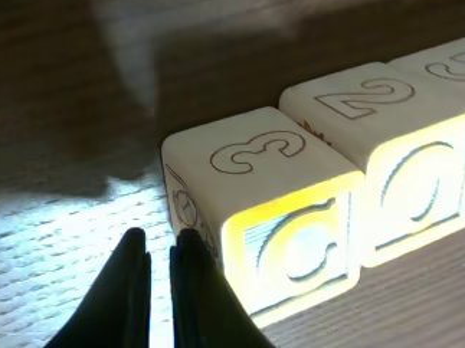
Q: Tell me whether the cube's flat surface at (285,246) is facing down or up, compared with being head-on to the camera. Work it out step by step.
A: Normal (right, down, forward): x=0.45, y=0.41, z=-0.79
Result: down
